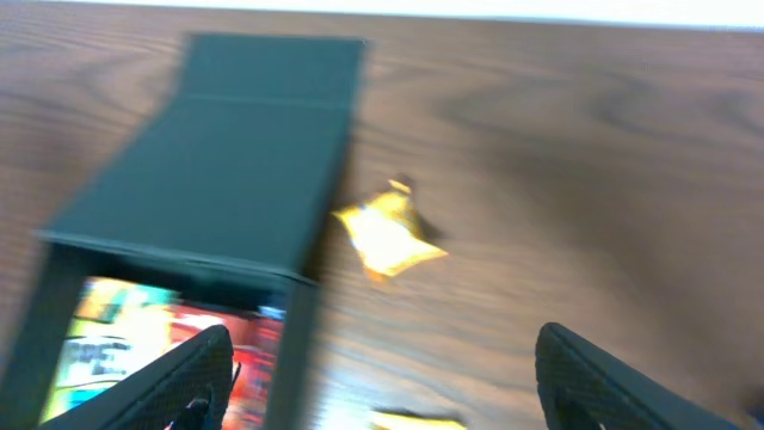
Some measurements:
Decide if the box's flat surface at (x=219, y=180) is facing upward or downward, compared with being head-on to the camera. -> Upward
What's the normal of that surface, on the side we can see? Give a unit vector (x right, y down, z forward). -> (-0.04, -0.63, -0.77)
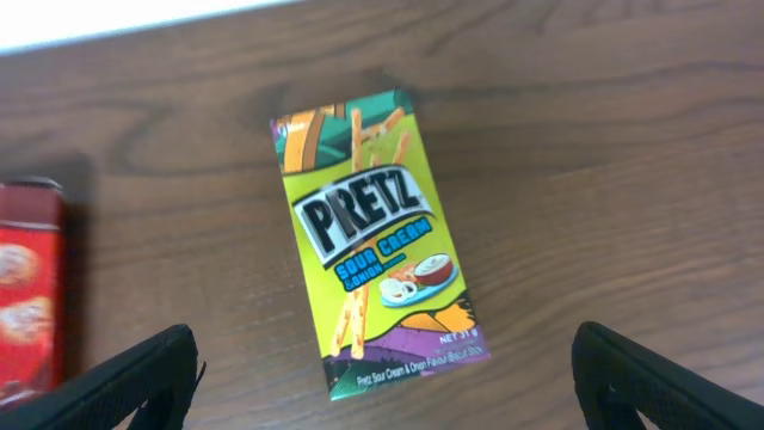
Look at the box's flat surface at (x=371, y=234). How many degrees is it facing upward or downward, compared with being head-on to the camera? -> Upward by 12°
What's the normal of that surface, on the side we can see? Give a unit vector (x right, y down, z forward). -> (-0.01, -0.25, -0.97)
